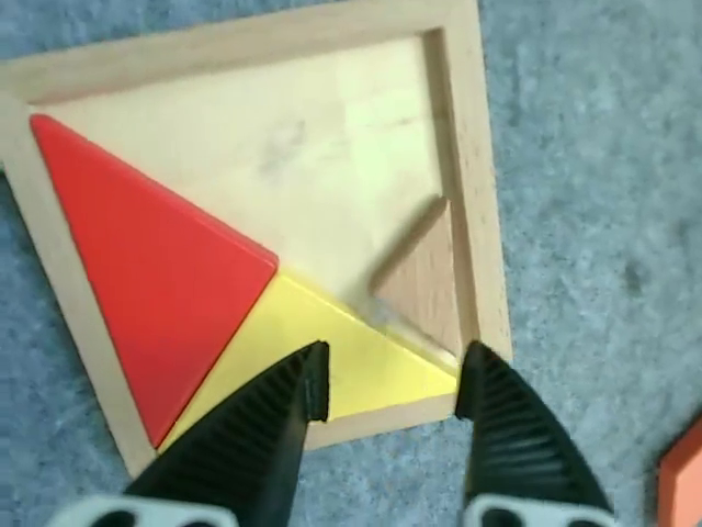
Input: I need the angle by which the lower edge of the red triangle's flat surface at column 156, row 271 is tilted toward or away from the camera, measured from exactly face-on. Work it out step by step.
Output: Normal (right, down, forward): (0.06, 0.27, -0.96)
Result: Away by 17 degrees.
